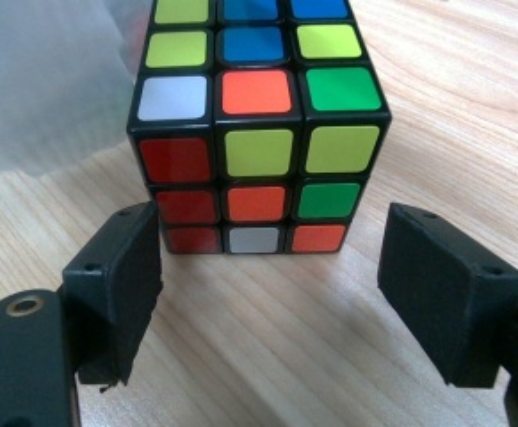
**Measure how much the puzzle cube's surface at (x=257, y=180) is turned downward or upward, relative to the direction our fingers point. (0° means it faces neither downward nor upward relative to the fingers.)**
Down by 35°

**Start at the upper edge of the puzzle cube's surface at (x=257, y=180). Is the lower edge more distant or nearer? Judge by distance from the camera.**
More distant

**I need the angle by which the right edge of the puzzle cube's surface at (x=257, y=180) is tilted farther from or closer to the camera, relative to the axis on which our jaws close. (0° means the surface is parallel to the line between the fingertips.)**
0°

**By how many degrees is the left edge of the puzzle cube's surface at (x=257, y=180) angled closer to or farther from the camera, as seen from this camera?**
Closer by 3°

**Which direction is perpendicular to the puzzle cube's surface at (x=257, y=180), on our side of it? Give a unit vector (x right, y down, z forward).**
[0.03, 0.79, -0.61]

